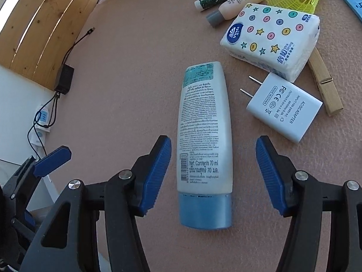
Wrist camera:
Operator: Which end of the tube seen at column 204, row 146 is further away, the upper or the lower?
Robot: The upper end.
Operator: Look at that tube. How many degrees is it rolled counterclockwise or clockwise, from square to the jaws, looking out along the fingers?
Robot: Counterclockwise by 2 degrees.
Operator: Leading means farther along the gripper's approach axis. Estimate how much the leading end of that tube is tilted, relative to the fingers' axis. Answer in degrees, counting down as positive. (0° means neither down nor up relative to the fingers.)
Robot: -50
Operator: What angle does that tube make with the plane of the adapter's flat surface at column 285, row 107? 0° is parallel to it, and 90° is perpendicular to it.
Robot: 4 degrees.
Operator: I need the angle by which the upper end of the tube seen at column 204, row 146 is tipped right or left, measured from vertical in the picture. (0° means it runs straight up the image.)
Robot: Left by 1 degree.
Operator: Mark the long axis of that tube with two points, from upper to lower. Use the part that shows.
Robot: column 204, row 61 and column 206, row 229
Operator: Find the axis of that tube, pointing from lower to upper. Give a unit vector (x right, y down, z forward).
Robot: x=0.03, y=-0.98, z=0.19
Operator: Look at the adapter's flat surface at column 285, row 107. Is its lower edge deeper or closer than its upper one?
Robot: Closer.
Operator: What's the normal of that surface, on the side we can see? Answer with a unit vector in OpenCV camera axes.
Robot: x=-0.56, y=-0.11, z=-0.82
